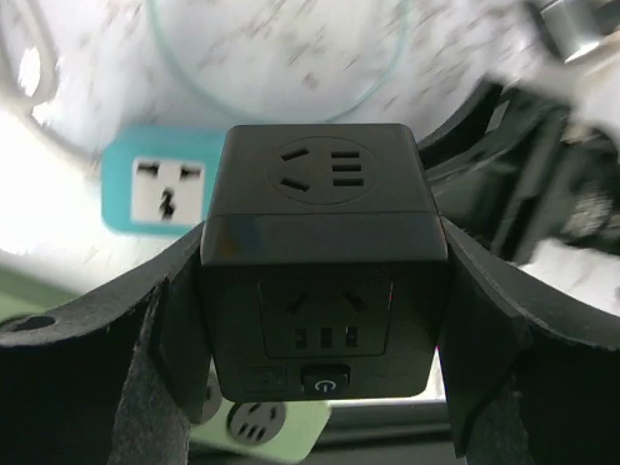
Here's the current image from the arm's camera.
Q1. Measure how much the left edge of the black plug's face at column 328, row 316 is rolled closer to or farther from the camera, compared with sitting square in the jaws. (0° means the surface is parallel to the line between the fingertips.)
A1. closer by 4 deg

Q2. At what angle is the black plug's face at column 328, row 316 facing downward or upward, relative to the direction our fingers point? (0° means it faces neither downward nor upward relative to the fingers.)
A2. up by 16 deg

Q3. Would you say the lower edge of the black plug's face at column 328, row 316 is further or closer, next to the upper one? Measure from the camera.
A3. further

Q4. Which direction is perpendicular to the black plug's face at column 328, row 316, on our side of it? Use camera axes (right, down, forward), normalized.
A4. (0.04, 0.67, -0.74)

